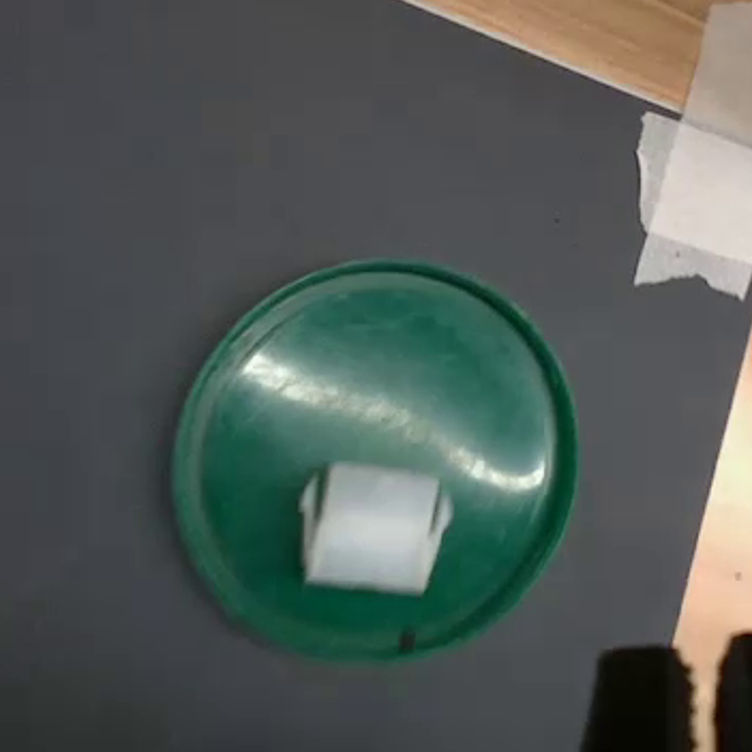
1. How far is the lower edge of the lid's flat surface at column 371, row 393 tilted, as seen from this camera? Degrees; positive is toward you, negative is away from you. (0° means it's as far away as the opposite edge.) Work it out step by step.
Normal (right, down, forward): (0.17, -0.05, -0.98)
Result: 2
